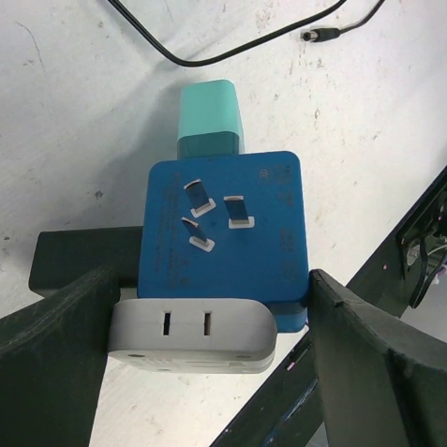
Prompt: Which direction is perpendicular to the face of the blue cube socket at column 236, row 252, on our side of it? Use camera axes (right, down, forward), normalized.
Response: x=-0.14, y=-0.39, z=-0.91

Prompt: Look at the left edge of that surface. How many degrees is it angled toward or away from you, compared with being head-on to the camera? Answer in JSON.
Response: {"direction": "away", "degrees": 7}

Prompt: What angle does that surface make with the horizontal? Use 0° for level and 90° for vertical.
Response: 63 degrees

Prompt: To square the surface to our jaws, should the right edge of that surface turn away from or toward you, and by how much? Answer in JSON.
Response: {"turn": "away", "degrees": 8}

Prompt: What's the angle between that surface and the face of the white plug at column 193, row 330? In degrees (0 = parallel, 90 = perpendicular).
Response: 3 degrees

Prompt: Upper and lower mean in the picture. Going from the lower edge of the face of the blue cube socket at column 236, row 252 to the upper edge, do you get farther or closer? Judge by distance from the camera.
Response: Farther

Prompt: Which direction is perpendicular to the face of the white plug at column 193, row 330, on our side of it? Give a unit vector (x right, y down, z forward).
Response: x=-0.10, y=-0.36, z=-0.93

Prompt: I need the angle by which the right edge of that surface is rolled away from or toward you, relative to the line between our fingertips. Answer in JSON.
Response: {"direction": "toward", "degrees": 5}

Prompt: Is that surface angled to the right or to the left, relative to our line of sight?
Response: Left

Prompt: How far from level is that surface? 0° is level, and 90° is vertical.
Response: 60 degrees

